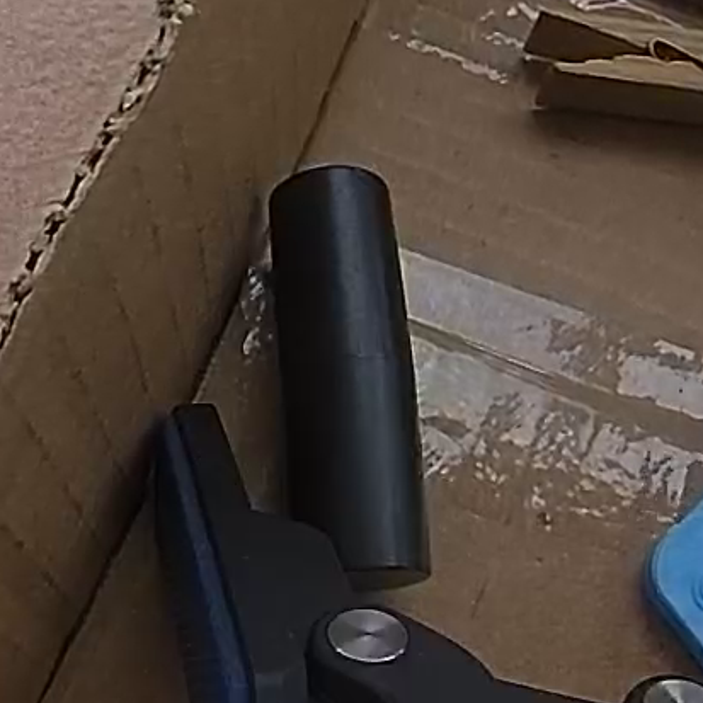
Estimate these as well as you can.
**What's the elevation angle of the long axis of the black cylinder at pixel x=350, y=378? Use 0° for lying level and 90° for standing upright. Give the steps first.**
Ends: upper x=323, y=164; lower x=368, y=591
Axis, lower to upper (right, down, forward): (-0.12, -0.95, 0.29)
Up: (0.20, -0.37, -0.91)
Result: 4°.

